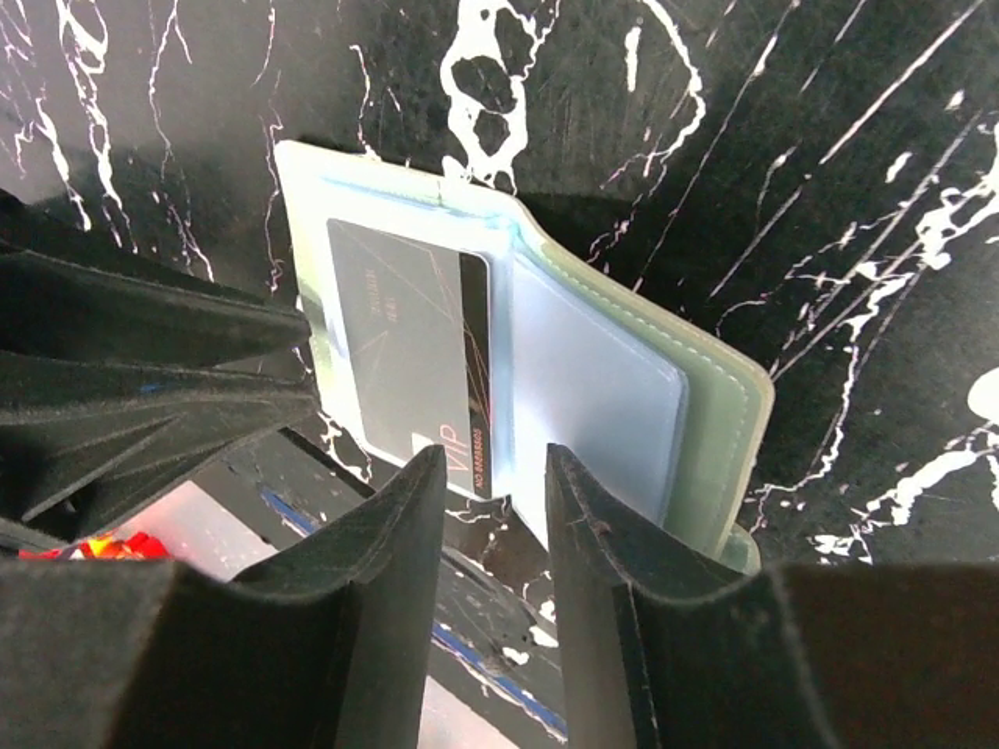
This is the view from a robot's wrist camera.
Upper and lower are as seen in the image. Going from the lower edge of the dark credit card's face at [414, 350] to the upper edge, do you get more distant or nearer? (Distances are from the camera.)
nearer

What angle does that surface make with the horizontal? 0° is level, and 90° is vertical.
3°

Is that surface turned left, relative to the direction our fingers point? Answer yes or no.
yes

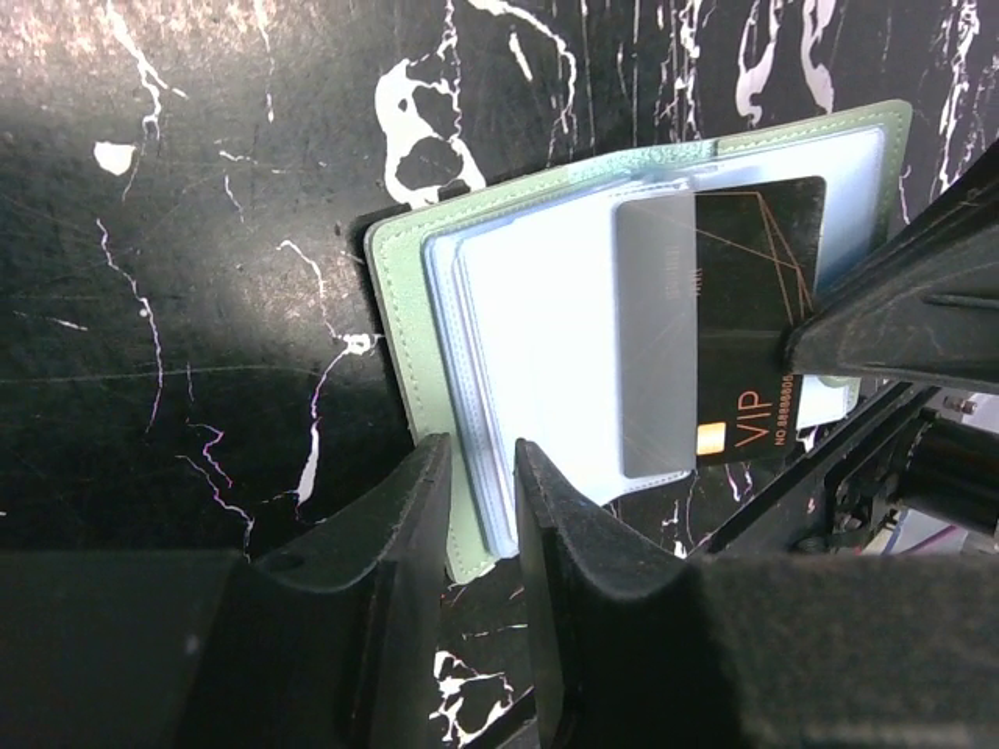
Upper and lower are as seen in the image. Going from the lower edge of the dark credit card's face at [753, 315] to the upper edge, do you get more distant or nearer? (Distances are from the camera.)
nearer

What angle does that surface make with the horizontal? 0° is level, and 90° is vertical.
32°

